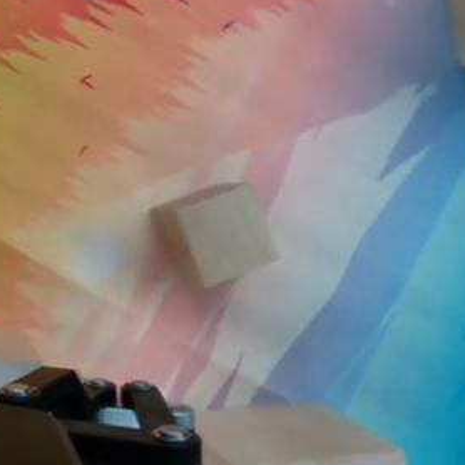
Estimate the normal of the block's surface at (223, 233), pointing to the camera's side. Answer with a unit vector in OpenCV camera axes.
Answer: x=0.33, y=0.05, z=-0.94
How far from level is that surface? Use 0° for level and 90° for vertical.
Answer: 3 degrees
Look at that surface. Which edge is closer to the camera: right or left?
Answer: left
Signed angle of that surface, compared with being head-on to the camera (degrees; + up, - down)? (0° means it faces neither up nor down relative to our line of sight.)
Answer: -3
